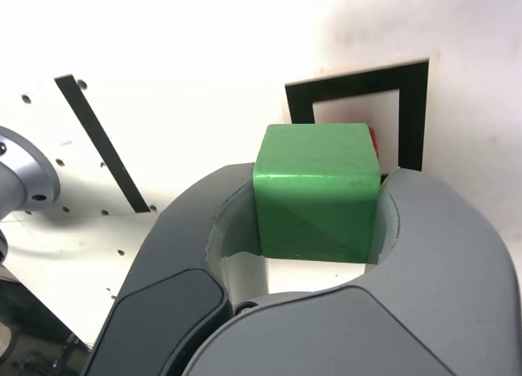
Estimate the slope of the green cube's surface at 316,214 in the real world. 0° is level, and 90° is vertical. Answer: 6°
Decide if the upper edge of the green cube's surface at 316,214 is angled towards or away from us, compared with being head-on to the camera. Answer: towards us
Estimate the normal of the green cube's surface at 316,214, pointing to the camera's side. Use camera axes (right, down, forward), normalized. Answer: [-0.17, 0.50, -0.85]
